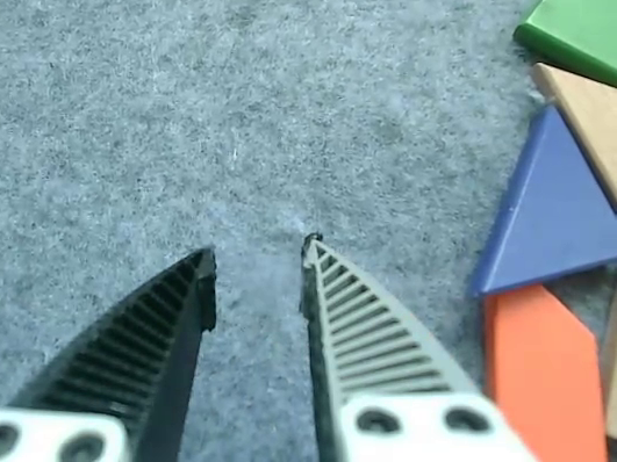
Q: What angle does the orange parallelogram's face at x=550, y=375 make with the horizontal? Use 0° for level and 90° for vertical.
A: 7 deg
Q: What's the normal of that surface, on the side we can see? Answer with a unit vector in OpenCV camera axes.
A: [0.00, -0.33, -0.94]
